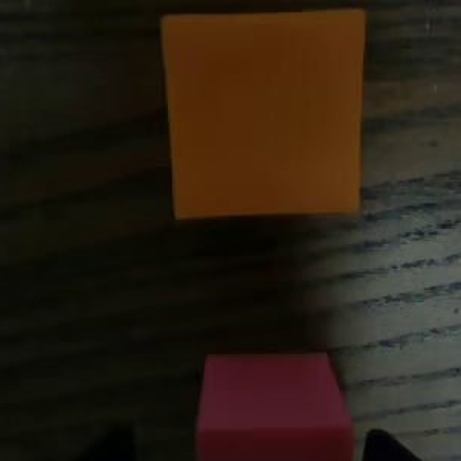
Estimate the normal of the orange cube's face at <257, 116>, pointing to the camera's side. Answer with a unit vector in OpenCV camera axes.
x=-0.02, y=0.22, z=-0.97

